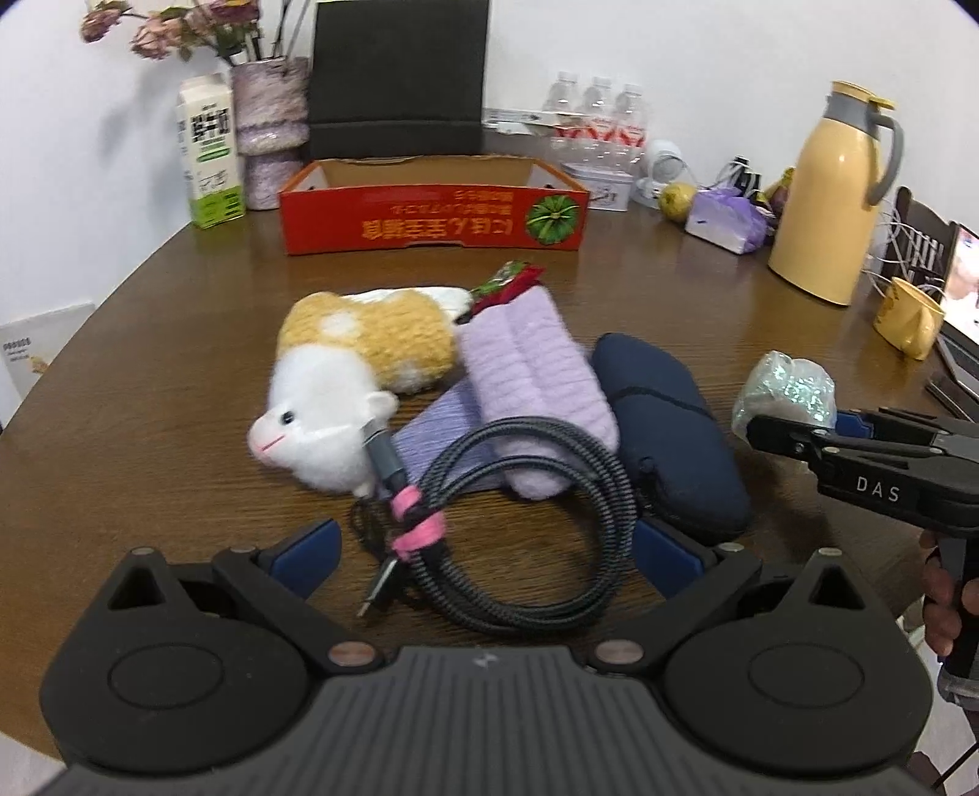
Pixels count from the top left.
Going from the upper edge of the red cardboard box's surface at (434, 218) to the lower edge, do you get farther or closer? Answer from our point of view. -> farther
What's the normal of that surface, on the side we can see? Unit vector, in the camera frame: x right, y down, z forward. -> [0.16, 0.66, -0.74]
